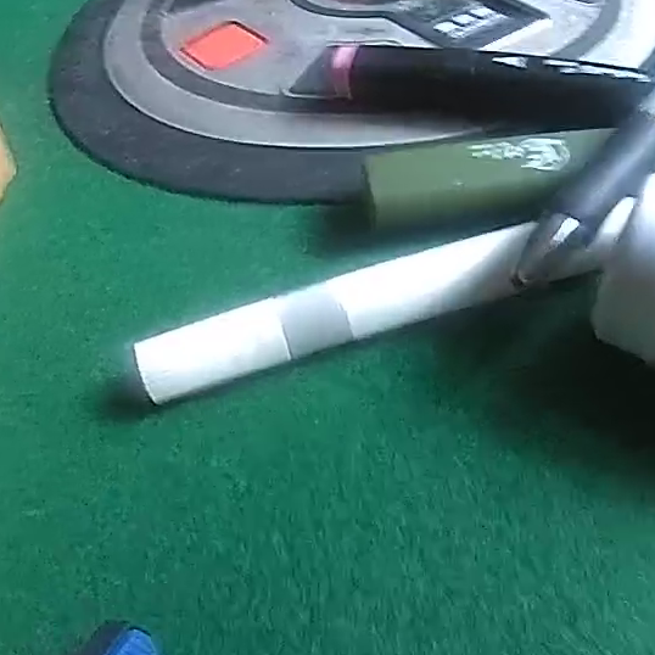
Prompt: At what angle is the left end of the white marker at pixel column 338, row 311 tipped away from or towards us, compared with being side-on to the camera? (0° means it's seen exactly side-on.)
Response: towards us by 4°

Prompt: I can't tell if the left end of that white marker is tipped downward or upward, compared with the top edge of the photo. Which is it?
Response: downward

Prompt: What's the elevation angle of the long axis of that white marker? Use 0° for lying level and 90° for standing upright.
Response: 1°

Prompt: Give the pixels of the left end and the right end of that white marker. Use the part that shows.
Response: column 139, row 376 and column 540, row 253

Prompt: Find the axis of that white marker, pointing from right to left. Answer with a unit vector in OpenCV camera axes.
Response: x=-0.95, y=0.29, z=-0.04

